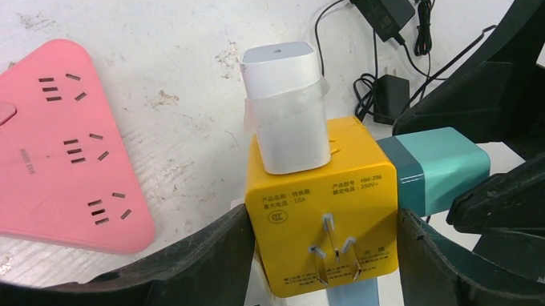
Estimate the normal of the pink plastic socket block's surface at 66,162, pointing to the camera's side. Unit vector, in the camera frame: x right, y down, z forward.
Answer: (0.51, -0.23, -0.83)
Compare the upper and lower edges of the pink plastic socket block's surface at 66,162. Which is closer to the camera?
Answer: The lower edge
